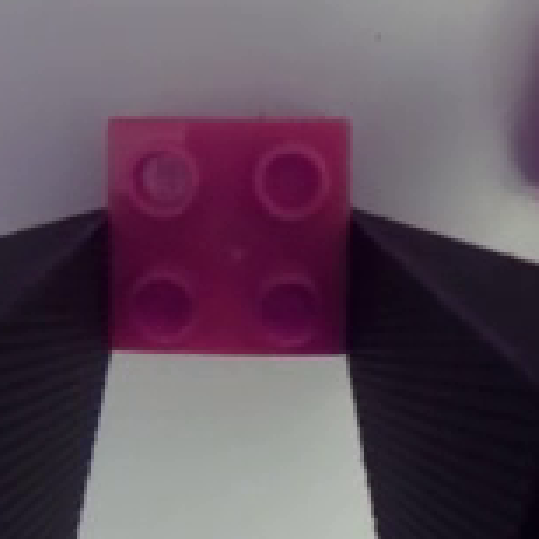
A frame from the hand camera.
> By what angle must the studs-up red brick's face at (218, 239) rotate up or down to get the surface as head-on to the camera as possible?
Turn it 11 deg up
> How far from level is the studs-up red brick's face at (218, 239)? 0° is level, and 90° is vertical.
6 deg
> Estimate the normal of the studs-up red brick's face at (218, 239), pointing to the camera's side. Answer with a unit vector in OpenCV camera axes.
[0.05, 0.23, -0.97]
